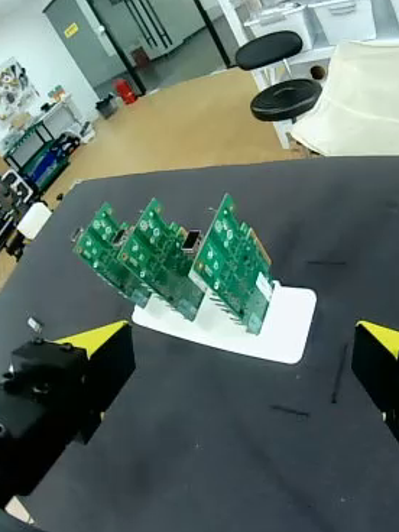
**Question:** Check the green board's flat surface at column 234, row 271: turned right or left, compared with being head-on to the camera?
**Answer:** Right.

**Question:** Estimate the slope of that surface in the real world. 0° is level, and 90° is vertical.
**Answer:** 89 degrees.

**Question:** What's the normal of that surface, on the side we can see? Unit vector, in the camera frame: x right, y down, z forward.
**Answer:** (0.78, 0.11, -0.62)

